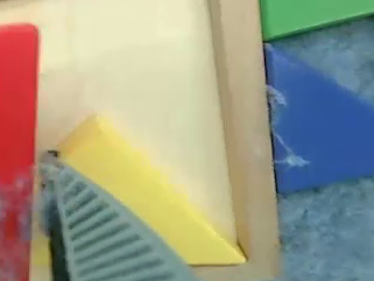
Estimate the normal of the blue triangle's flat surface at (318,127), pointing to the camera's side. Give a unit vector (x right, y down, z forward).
[0.17, 0.46, -0.87]
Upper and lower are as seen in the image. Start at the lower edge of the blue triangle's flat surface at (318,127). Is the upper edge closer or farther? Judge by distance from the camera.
closer
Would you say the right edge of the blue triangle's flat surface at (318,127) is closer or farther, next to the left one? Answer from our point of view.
farther
